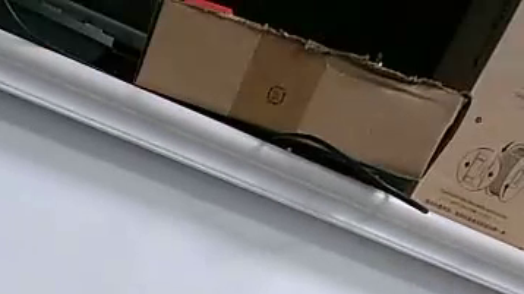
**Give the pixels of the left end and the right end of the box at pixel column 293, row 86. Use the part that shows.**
column 150, row 36 and column 448, row 140

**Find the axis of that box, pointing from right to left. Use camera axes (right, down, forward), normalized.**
x=-0.93, y=-0.37, z=-0.08

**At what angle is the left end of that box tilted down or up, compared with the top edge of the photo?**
up by 19°

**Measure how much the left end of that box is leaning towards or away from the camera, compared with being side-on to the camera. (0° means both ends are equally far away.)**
towards by 5°

